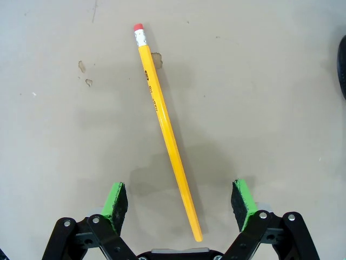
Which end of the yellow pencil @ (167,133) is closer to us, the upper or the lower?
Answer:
Upper.
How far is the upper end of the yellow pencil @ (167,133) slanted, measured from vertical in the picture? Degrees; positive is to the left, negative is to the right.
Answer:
16
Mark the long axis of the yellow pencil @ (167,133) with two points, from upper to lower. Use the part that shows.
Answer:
(136,24) and (199,242)
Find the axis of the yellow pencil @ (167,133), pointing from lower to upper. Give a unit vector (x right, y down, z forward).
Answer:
x=-0.27, y=-0.94, z=-0.20
